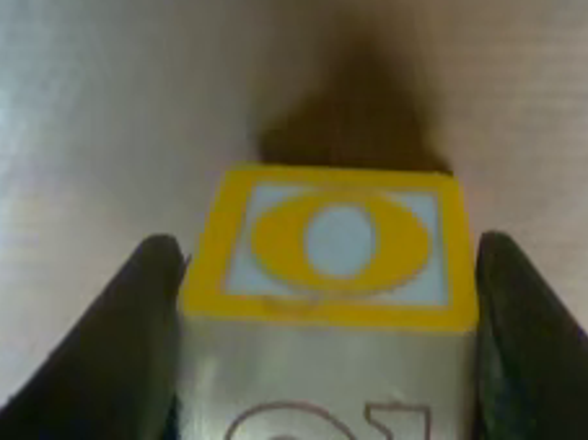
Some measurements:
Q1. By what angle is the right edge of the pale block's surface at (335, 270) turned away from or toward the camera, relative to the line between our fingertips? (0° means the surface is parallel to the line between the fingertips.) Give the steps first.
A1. Normal (right, down, forward): [-0.01, -0.80, -0.60]
Line between the fingertips: [1.00, 0.01, -0.04]
Result: 0 degrees.

